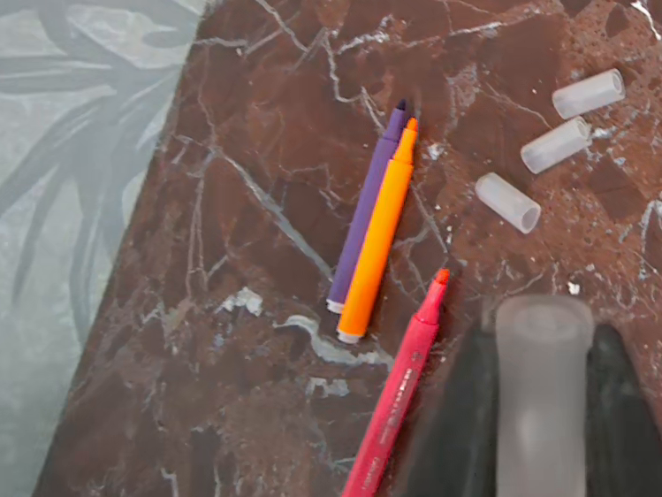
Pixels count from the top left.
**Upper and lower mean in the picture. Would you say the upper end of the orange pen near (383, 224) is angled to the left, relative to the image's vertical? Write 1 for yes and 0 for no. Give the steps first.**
Ends: upper (415, 119); lower (347, 342)
Result: 0

